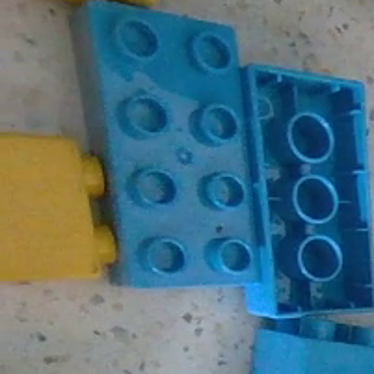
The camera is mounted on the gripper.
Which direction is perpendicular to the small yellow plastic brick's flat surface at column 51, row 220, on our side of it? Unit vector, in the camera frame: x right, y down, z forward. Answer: x=0.30, y=-0.06, z=-0.95
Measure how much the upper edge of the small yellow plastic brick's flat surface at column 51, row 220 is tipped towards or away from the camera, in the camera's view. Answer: away by 2 degrees
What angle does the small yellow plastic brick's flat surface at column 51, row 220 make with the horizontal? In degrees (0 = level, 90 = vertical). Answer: 0 degrees
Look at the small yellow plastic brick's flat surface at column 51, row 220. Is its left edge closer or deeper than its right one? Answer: closer
